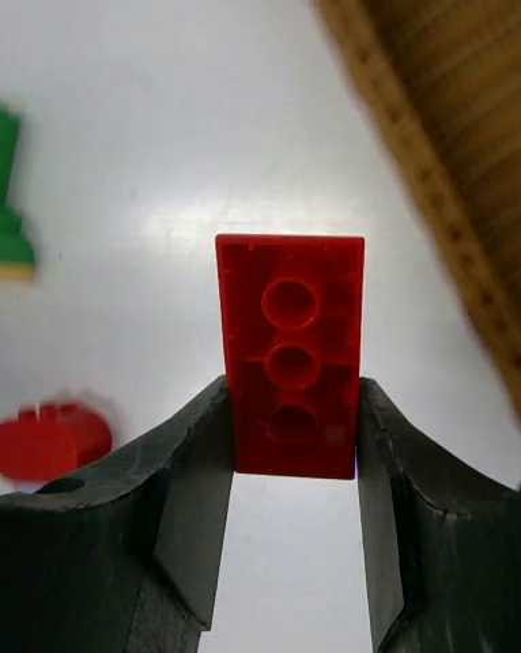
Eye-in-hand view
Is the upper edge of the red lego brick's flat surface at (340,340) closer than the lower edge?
Yep
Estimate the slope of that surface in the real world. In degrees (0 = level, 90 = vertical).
20 deg
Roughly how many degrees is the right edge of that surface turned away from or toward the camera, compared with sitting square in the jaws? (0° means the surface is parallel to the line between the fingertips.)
Toward the camera by 4 deg
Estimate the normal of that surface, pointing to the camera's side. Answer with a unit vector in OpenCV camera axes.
x=-0.18, y=0.33, z=-0.93
